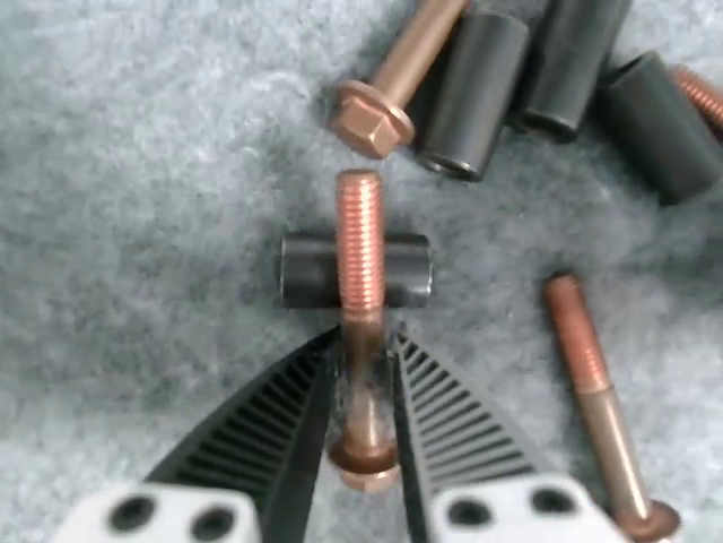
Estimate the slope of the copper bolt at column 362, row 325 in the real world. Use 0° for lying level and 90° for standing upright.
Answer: 11°
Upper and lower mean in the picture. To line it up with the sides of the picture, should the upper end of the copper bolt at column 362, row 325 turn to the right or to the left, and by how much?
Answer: turn it 1° to the right
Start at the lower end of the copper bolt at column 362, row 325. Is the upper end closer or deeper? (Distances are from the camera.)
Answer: closer
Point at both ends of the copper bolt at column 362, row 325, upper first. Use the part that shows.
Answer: column 360, row 169 and column 365, row 491
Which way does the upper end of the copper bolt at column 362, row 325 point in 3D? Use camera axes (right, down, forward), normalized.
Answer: x=-0.02, y=-0.97, z=-0.26
